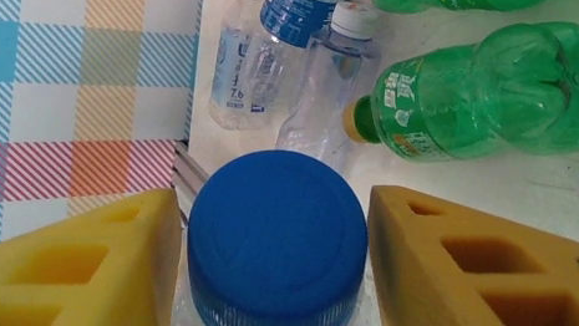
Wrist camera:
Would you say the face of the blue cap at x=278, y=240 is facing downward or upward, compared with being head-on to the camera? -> up
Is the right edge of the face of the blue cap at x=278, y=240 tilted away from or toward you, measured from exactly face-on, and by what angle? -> 1 degree toward
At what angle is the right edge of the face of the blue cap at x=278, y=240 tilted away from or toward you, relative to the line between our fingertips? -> 1 degree toward
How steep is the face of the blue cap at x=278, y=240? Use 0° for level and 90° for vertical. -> 66 degrees
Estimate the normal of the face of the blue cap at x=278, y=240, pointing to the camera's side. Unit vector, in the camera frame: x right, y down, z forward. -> x=0.00, y=-0.48, z=-0.87
